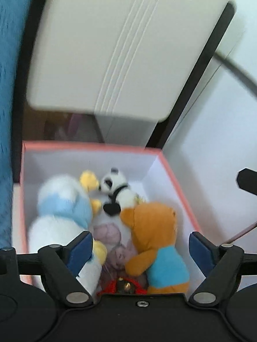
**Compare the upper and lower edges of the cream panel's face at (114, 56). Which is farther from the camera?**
Lower.

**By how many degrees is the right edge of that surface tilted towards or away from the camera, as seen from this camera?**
Away by 14 degrees.

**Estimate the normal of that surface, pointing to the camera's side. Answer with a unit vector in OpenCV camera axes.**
[0.30, 0.72, -0.63]

